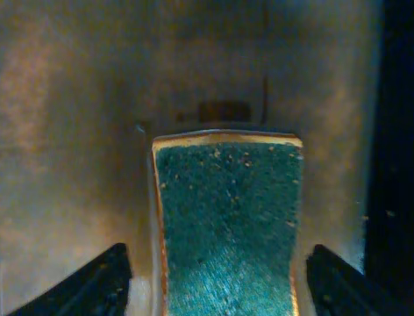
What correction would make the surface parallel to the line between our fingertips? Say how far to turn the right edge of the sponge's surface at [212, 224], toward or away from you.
turn it 3° toward me
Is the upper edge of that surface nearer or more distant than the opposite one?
nearer
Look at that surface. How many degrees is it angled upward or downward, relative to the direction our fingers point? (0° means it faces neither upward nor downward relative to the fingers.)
20° up
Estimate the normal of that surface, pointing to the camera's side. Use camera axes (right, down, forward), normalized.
x=0.01, y=0.11, z=-0.99
